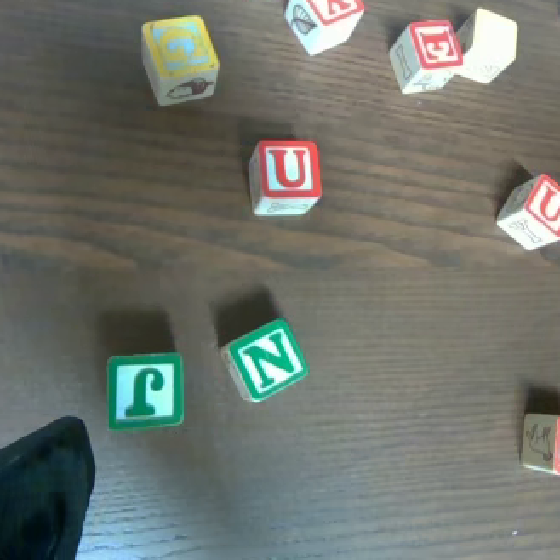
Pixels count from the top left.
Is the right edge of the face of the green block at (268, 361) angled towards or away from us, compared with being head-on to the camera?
Away
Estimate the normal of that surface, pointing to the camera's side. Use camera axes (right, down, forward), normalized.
x=0.21, y=-0.17, z=-0.96
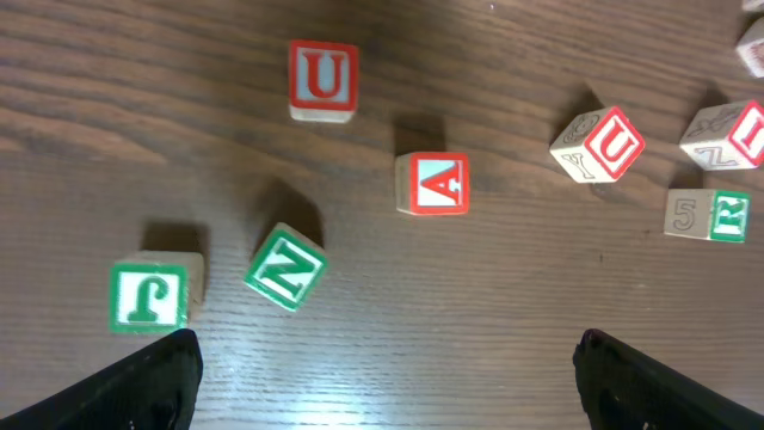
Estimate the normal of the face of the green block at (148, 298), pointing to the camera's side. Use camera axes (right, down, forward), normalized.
x=0.22, y=0.06, z=-0.97
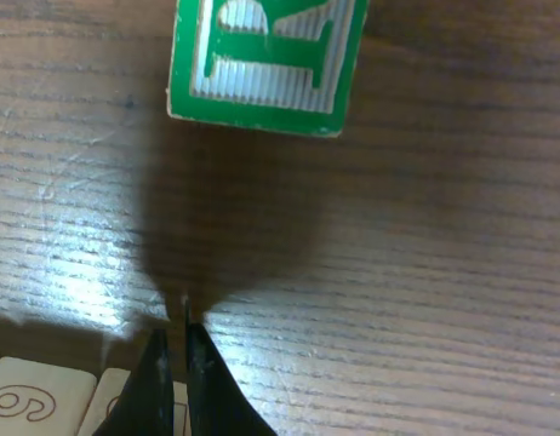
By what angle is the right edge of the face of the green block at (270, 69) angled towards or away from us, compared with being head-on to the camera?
8 degrees away
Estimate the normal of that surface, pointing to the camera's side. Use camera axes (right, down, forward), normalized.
x=0.16, y=0.29, z=-0.94
